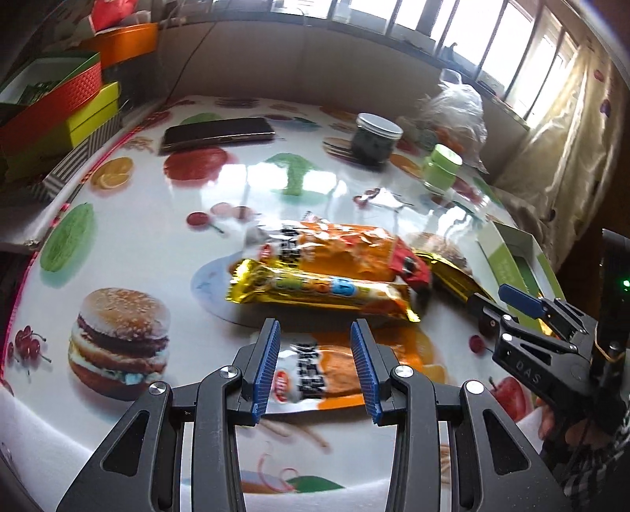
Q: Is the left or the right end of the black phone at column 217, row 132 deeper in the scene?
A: right
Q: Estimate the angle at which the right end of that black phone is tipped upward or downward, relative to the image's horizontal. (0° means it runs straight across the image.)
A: 8° up
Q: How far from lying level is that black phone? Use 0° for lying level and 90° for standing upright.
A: 1°
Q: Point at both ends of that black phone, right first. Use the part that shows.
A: column 274, row 126 and column 160, row 143
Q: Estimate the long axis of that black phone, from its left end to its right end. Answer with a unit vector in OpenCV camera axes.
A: x=0.87, y=-0.25, z=0.43
